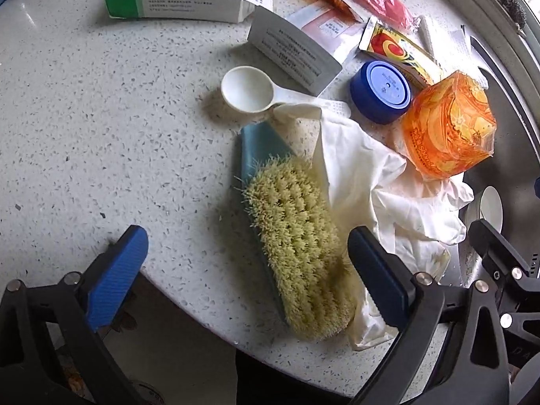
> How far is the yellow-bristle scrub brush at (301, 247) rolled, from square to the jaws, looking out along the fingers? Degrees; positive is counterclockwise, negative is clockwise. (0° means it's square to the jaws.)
22
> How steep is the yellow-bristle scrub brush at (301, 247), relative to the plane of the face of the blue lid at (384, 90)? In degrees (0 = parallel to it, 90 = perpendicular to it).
3 degrees
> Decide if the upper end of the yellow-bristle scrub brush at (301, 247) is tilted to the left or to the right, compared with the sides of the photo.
To the left
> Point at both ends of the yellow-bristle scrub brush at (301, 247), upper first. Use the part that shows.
(267, 158) and (331, 336)
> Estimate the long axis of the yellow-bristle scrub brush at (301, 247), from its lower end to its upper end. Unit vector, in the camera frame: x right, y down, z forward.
x=-0.35, y=-0.94, z=-0.02
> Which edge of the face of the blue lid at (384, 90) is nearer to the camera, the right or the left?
The left edge
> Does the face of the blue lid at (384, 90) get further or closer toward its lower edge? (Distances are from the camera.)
Closer
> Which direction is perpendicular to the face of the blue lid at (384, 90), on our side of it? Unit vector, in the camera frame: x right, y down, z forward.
x=0.19, y=-0.10, z=-0.98
